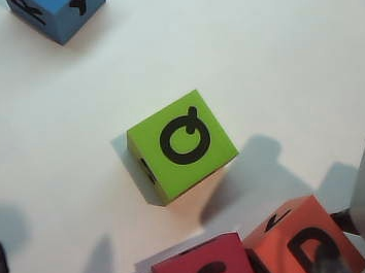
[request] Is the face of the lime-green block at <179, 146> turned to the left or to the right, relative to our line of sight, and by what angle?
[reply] 6 degrees to the right.
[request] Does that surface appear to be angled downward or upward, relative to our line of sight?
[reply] Upward.
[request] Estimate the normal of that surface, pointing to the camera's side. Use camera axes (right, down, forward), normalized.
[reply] [0.11, -0.21, -0.97]
